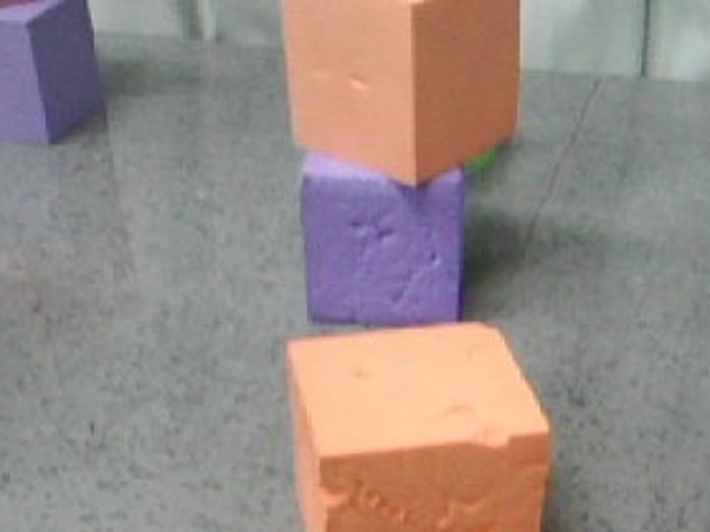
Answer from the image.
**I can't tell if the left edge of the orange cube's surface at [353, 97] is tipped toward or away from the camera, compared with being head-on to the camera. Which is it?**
away from the camera

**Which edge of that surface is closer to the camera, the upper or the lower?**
the upper edge

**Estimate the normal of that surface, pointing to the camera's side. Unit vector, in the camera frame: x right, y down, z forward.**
x=-0.68, y=0.36, z=-0.64

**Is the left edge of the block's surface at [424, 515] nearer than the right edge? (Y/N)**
Y

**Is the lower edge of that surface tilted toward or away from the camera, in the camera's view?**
away from the camera

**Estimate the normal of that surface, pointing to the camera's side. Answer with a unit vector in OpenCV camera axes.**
x=0.19, y=0.44, z=-0.88

